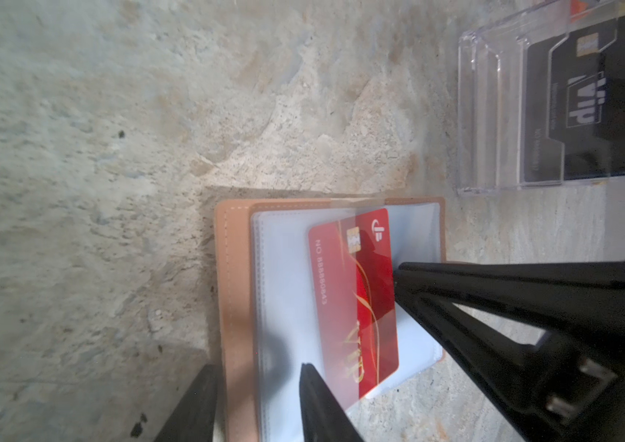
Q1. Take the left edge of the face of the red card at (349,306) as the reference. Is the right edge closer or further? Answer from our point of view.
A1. further

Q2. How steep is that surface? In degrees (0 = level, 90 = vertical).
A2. 0 degrees

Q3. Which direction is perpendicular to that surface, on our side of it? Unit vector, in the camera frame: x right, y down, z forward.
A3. x=0.64, y=0.01, z=-0.77

